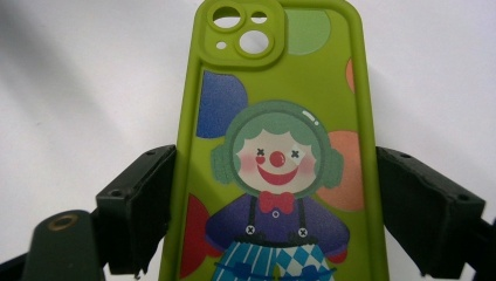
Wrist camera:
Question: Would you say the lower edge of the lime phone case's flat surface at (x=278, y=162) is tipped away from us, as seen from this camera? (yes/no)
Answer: No.

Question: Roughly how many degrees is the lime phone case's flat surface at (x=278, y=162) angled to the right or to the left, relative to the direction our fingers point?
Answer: Left by 2°.

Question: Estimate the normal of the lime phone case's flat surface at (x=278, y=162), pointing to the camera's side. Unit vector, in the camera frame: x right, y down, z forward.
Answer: (-0.02, -0.32, -0.95)

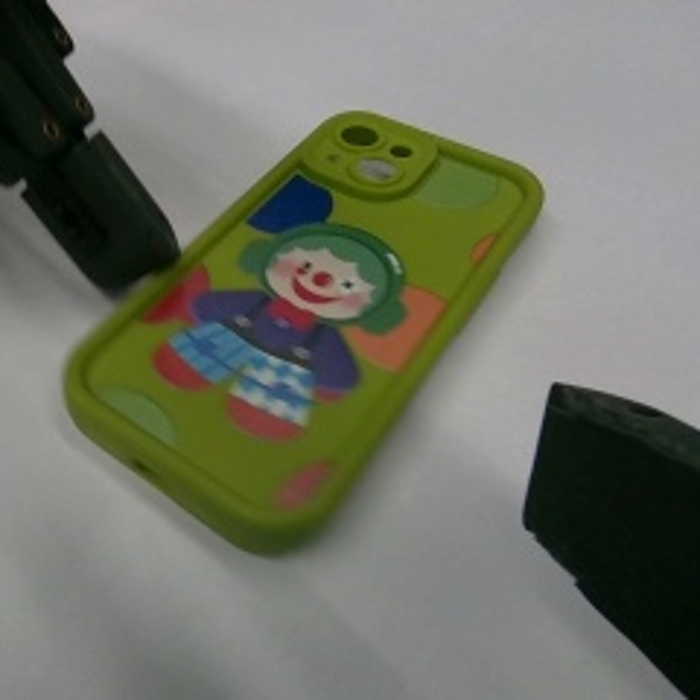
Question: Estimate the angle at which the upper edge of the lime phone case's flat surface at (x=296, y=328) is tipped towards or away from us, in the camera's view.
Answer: Away by 40°.

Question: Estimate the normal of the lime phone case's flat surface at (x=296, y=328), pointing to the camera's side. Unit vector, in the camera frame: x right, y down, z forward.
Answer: (0.15, -0.62, -0.77)

